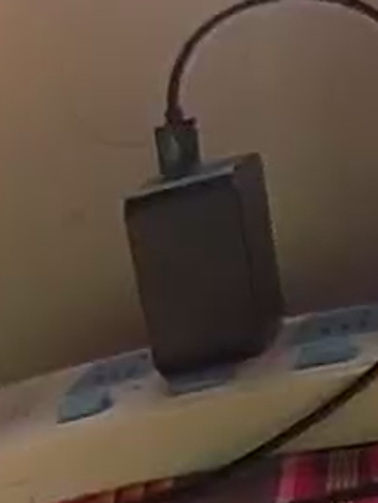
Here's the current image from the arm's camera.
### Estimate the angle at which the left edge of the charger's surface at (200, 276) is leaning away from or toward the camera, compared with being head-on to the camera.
Away from the camera by 7 deg.

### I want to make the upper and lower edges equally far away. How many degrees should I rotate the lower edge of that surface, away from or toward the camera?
Turn it toward the camera by 15 deg.

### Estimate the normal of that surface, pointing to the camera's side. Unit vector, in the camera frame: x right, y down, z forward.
(-0.13, 0.24, -0.96)

